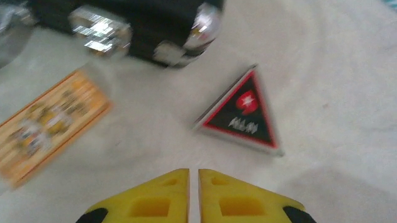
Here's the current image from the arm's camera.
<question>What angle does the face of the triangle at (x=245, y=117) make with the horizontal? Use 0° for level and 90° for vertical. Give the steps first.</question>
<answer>Normal (right, down, forward): [0.33, -0.15, -0.93]
Up: [0.35, -0.14, -0.93]
Result: 1°.</answer>
